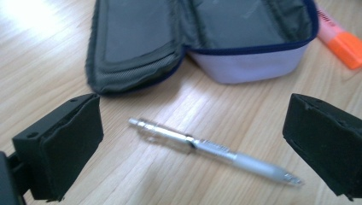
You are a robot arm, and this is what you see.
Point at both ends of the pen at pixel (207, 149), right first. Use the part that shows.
(303, 182) and (128, 121)

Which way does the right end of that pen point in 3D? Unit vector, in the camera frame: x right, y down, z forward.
(0.94, 0.30, -0.14)

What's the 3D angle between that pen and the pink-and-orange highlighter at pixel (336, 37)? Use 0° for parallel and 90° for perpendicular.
60 degrees

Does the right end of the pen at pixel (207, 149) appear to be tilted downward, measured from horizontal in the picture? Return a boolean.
True

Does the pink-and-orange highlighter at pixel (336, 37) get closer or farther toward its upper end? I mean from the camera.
Farther

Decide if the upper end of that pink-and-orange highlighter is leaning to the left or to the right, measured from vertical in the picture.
Left

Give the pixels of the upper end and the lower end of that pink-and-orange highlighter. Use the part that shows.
(316, 8) and (357, 68)

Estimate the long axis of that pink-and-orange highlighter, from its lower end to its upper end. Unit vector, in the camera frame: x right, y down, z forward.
(-0.19, -0.90, 0.40)

